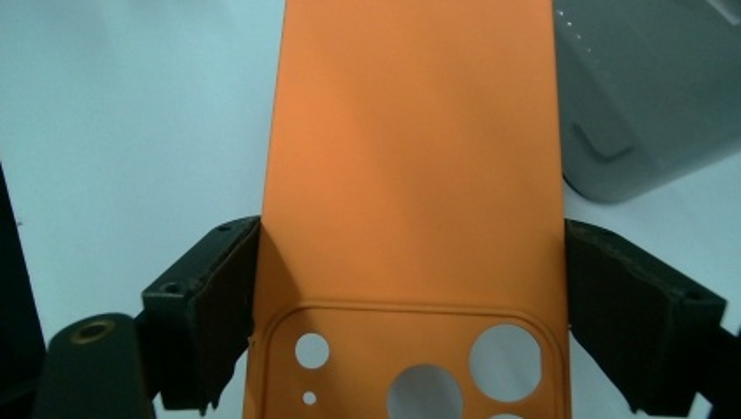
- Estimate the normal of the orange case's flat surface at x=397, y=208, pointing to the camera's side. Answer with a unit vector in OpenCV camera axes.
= (-0.02, -0.20, -0.98)
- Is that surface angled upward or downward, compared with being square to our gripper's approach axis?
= up
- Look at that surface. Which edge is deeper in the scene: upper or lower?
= upper
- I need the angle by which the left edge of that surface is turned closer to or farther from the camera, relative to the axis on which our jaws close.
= 2 deg farther
